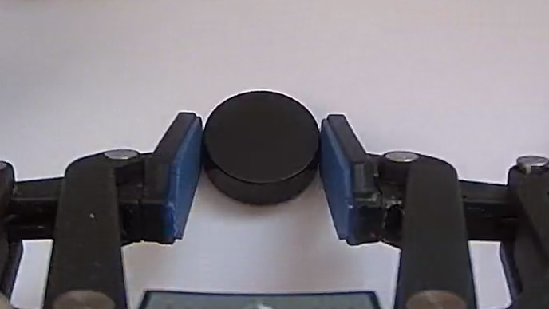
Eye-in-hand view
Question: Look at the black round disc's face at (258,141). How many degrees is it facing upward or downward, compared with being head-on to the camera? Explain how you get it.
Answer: Normal (right, down, forward): (0.02, -0.50, -0.87)
Result: up by 31 degrees

